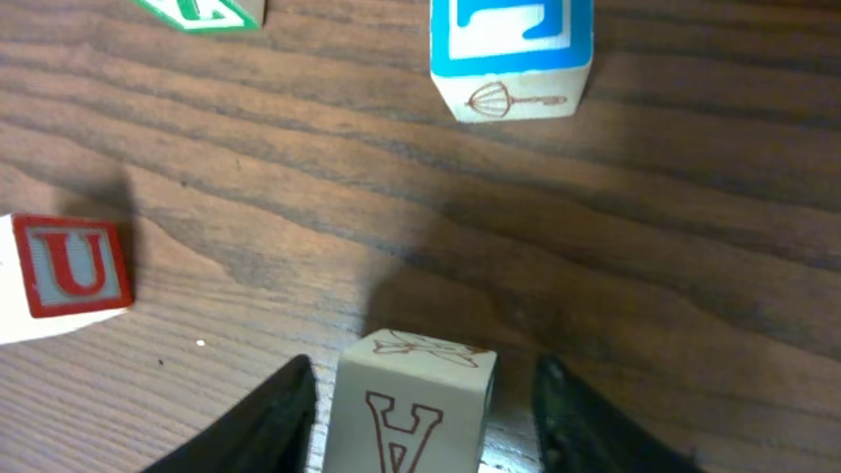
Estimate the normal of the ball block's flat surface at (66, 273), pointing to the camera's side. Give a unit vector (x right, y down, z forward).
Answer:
(0.92, -0.32, -0.23)
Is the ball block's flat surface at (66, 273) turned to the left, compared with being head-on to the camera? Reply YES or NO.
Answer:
NO
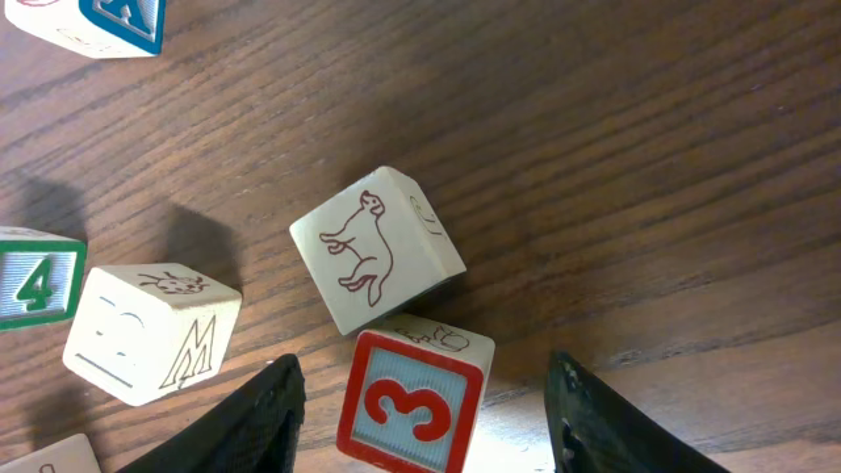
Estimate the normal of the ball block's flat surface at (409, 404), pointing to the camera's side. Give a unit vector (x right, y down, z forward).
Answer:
(-0.23, -0.03, -0.97)
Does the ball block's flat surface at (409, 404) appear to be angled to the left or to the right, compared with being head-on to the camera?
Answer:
left
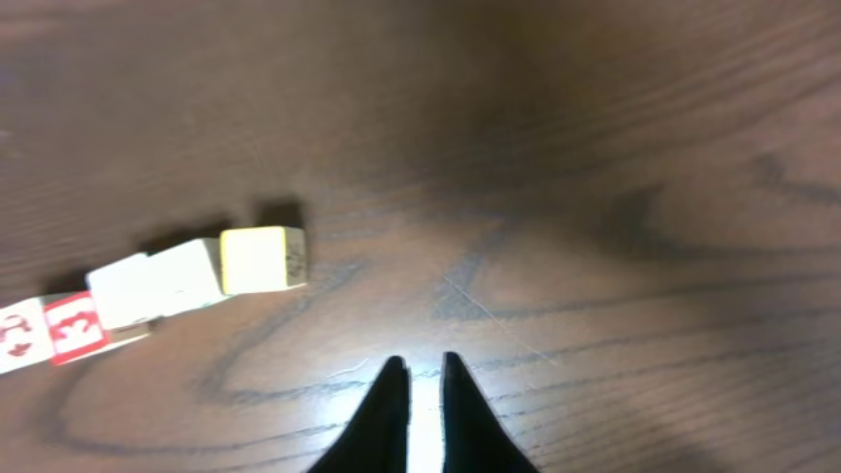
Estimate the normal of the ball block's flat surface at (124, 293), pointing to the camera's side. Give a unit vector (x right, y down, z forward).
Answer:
(-0.04, -0.06, -1.00)
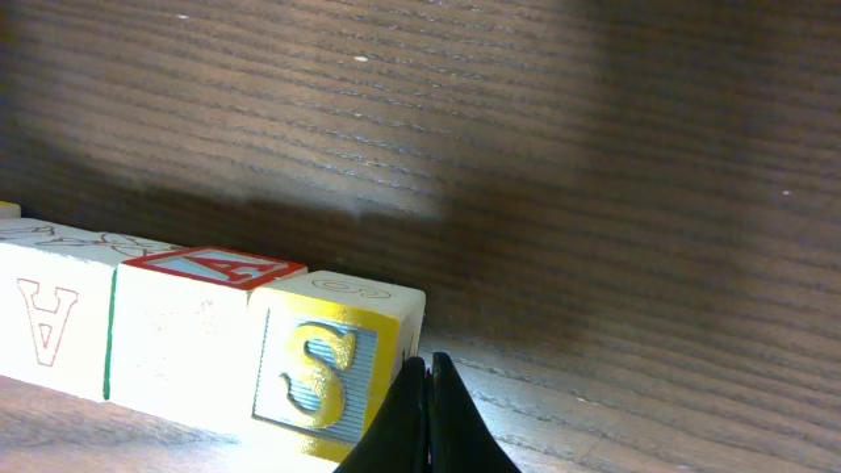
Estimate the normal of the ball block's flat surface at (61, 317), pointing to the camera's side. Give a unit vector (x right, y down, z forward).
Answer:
(-0.18, 0.08, -0.98)
